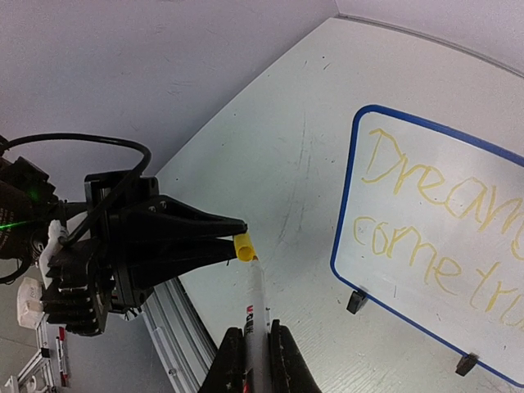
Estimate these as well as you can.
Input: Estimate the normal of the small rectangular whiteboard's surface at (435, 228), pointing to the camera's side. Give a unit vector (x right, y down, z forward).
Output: [-0.72, 0.41, -0.56]
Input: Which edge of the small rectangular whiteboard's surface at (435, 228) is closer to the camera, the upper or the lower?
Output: Upper
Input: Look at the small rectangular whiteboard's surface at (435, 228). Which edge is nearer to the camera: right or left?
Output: Right
